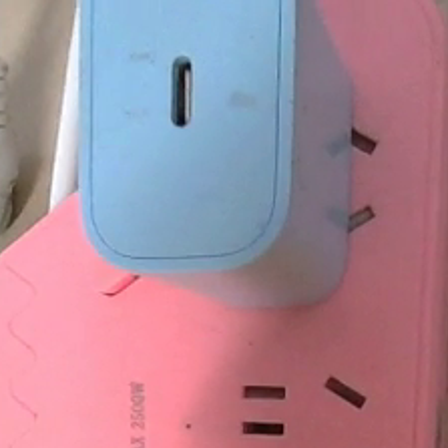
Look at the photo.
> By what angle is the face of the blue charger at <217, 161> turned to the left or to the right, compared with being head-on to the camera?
20 degrees to the left.
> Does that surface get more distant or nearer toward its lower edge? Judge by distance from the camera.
Nearer.
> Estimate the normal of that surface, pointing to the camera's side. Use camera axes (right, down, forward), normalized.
[-0.33, -0.15, -0.93]
